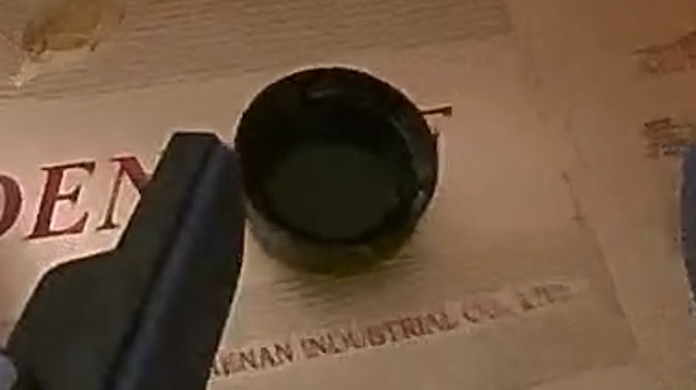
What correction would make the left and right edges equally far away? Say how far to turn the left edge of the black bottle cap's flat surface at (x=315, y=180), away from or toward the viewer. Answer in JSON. {"turn": "away", "degrees": 5}
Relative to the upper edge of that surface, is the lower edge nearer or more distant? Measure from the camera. nearer
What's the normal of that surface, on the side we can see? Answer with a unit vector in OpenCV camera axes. x=0.11, y=-0.21, z=-0.97
